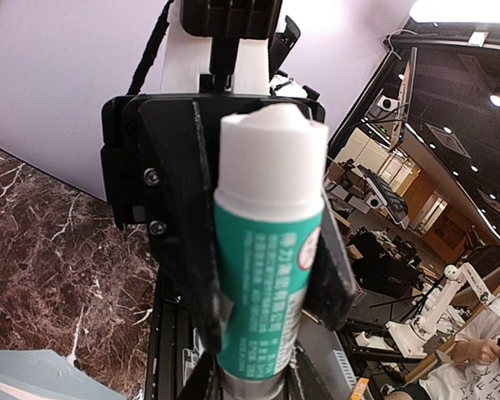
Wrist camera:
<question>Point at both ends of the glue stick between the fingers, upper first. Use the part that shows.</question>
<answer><277, 103> and <249, 399></answer>
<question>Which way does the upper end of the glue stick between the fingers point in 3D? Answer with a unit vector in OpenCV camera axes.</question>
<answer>x=0.06, y=-0.95, z=-0.31</answer>
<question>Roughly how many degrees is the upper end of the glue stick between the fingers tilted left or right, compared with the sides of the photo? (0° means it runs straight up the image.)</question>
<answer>right by 5 degrees</answer>
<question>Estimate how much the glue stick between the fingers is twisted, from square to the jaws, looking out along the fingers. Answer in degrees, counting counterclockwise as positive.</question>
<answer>-4</answer>
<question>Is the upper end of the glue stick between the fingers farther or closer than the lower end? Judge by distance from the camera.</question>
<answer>closer</answer>
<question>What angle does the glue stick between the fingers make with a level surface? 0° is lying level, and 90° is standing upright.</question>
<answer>62 degrees</answer>
